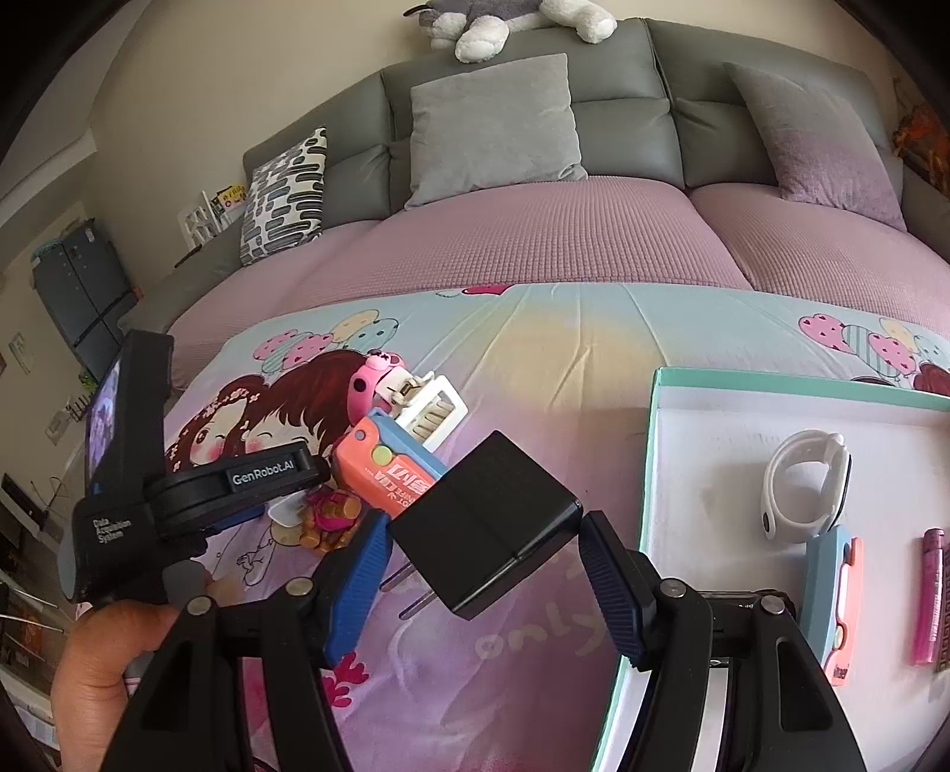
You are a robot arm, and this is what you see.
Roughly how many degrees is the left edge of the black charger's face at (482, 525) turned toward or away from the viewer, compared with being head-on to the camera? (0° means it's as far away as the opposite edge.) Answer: 14° away from the viewer
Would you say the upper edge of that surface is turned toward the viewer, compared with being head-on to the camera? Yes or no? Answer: no
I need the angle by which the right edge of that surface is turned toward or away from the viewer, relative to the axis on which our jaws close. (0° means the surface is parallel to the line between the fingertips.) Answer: 14° toward the viewer
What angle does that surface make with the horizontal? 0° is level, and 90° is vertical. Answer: 8°
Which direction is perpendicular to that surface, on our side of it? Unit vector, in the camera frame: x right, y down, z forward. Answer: x=-0.24, y=-0.62, z=-0.75
